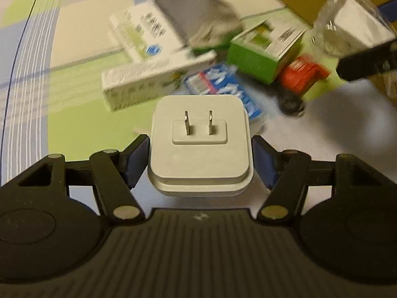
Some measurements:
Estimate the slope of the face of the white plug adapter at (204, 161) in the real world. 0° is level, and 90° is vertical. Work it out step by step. Normal (right, down, forward): (-0.03, -0.43, -0.90)
Up: (-0.01, -0.41, -0.91)
Result: 1°.
